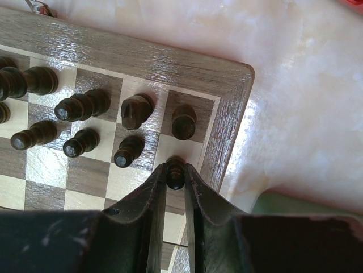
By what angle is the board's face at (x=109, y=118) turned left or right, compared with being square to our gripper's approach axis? left by 2°
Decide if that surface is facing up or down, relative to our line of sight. down
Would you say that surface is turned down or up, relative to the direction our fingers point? up
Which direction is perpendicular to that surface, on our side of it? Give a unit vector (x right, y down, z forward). (-0.02, 0.27, -0.96)
